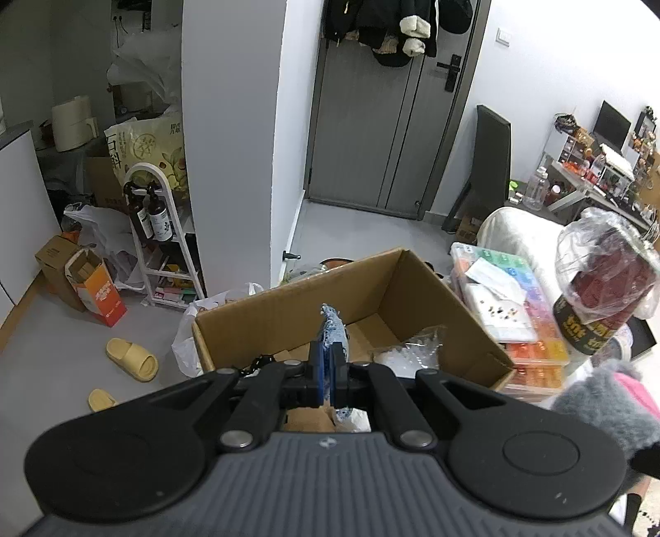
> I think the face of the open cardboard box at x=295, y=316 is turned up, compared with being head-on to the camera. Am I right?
no
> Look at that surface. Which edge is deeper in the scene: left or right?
the right edge
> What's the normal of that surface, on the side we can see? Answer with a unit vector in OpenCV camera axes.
(0.53, 0.62, -0.58)
